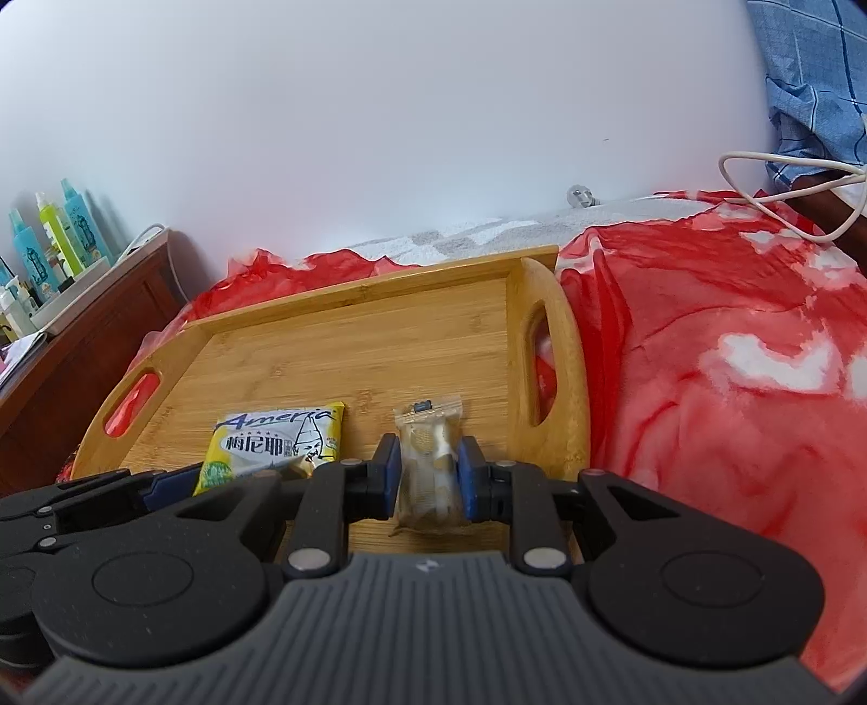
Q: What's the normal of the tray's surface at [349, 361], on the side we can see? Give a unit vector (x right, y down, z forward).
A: (-0.27, -0.76, -0.59)
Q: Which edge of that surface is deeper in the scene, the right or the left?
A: Left.
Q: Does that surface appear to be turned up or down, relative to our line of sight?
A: Up.
